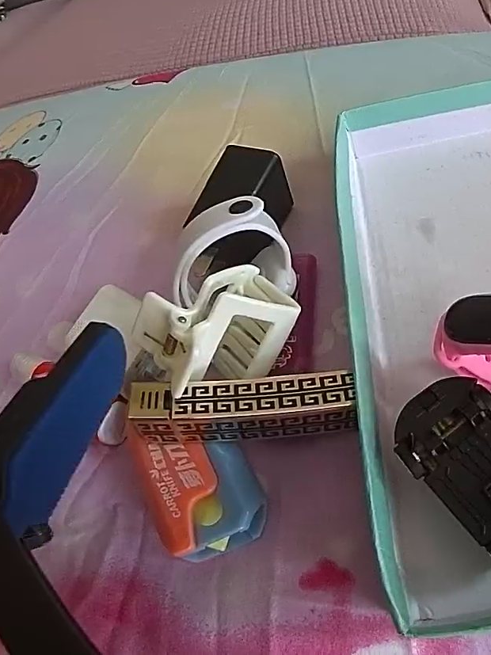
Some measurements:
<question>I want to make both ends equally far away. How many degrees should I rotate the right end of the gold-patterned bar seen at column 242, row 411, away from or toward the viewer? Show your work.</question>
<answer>Ends: right column 355, row 399; left column 128, row 415
Axis, left to right (right, down, forward): [0.99, -0.09, -0.07]
Result: Turn it away from the viewer by 6 degrees.</answer>
